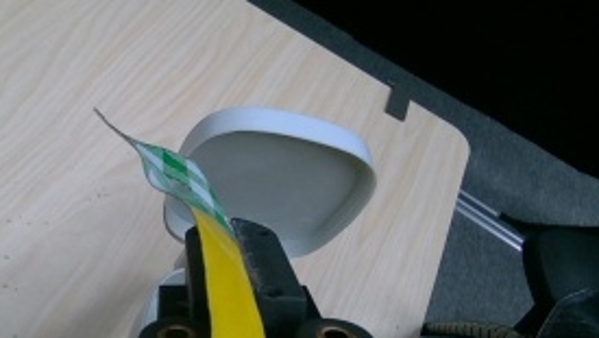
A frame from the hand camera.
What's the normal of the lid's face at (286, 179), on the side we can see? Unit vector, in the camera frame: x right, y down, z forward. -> [0.07, 0.78, -0.62]
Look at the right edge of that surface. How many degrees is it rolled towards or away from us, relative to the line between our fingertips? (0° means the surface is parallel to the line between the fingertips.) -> towards by 4°
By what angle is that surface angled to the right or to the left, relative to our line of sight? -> right by 5°
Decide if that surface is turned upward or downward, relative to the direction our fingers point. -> down
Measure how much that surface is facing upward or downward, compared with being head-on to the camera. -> down by 53°
